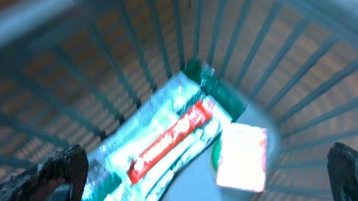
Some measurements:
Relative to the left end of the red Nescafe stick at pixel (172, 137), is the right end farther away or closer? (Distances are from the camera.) Farther away
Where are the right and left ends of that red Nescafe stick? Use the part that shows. (212, 101) and (126, 177)
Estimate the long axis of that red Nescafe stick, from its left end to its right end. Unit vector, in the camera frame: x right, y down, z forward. (0.74, -0.60, 0.31)
